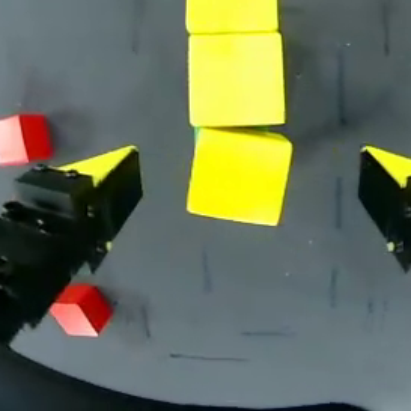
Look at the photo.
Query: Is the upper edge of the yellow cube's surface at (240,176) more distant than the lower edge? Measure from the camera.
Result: No.
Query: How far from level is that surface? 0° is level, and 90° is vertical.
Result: 1°.
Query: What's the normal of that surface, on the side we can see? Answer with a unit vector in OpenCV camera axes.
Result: (-0.12, 0.32, -0.94)
